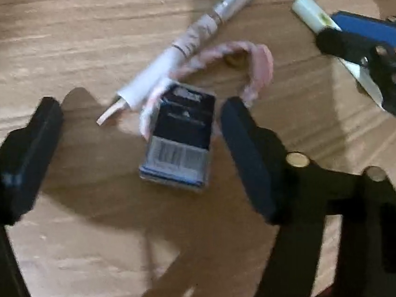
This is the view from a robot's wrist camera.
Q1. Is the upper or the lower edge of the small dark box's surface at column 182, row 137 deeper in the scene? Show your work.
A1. Normal (right, down, forward): (0.30, -0.40, -0.87)
Result: Upper

